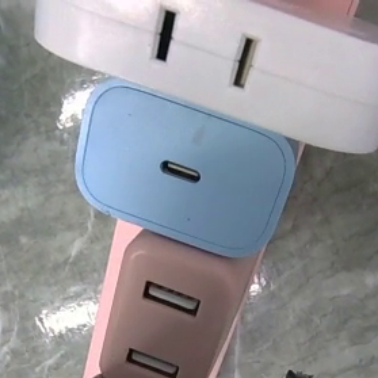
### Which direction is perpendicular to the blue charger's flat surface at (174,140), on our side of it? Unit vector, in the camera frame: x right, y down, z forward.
[-0.26, 0.24, -0.93]

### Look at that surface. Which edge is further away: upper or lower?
The lower edge

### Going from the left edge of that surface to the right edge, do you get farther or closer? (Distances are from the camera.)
Closer

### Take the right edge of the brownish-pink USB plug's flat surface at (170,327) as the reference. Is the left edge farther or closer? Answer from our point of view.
Farther

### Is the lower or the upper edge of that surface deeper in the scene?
The lower edge

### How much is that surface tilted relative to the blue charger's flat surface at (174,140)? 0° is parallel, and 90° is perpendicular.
2°

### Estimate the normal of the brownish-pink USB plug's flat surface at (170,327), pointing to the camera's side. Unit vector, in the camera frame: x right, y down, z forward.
[-0.23, 0.24, -0.94]

